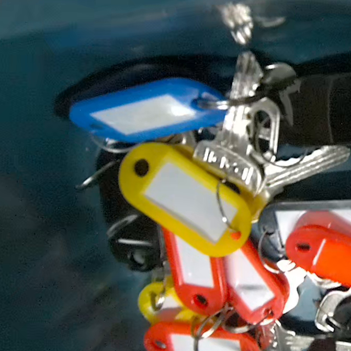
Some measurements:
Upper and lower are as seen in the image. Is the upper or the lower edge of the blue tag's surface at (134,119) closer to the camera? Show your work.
Normal (right, down, forward): (-0.34, 0.67, -0.66)
Result: Upper.
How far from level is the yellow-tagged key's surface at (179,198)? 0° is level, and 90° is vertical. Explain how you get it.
Normal (right, down, forward): (-0.43, 0.23, -0.87)
Up: (-0.58, 0.35, -0.73)
Result: 14°.
